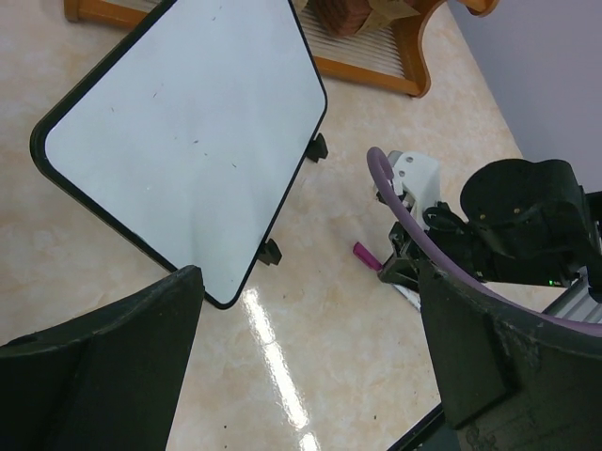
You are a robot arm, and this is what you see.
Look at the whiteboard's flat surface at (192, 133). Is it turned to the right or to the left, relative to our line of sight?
to the right
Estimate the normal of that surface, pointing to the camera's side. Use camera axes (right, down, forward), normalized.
x=0.86, y=0.08, z=-0.50
